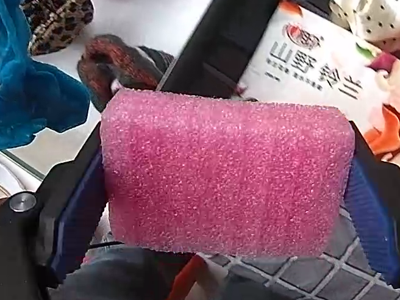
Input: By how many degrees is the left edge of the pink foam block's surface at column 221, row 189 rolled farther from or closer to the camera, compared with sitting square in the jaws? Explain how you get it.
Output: Normal (right, down, forward): (-0.11, 0.37, -0.92)
Line between the fingertips: (1.00, 0.01, -0.06)
Result: Farther from the camera by 3°.
